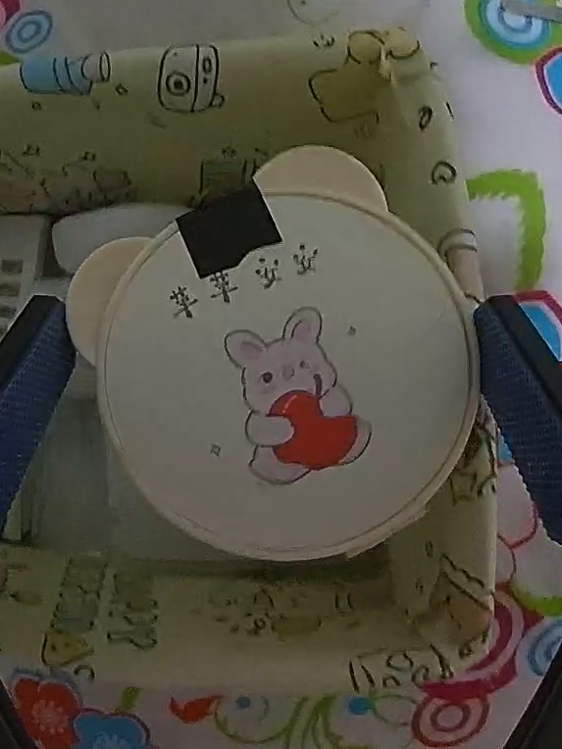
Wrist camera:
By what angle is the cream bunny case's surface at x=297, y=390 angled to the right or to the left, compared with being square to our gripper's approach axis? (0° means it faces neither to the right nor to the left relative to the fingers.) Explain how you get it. Normal (right, down, forward): (0.01, 0.00, -1.00)
Fingers: (-0.02, -0.60, 0.80)
Result: Left by 1°.
